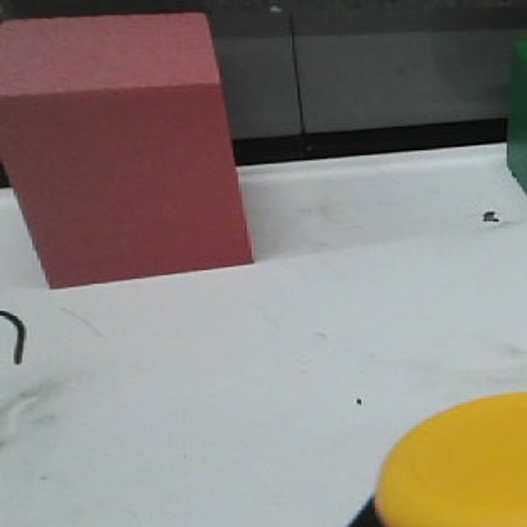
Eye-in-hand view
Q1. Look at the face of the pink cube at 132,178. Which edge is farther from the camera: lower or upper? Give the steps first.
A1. Normal (right, down, forward): [0.09, 0.53, -0.84]
Result: lower

